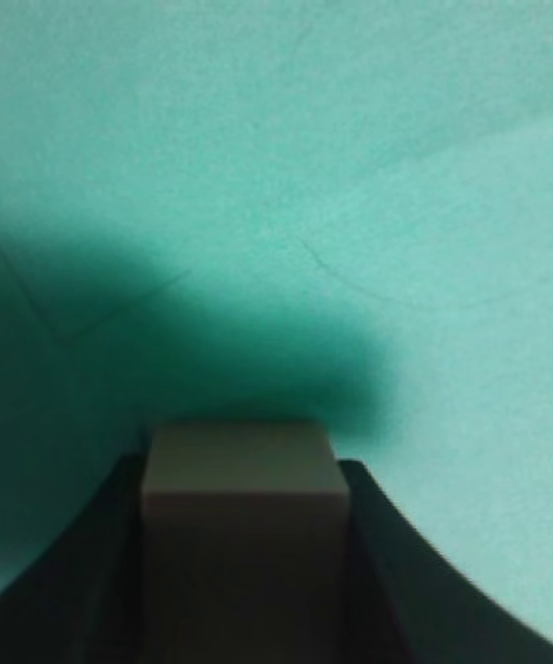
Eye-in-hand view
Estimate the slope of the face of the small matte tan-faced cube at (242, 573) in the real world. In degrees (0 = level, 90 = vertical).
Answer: 2 degrees
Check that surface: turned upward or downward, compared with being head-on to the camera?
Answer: Down
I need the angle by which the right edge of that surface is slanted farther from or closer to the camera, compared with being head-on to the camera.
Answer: 3 degrees farther
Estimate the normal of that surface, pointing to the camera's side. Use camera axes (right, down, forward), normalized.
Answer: (0.09, 0.20, -0.98)
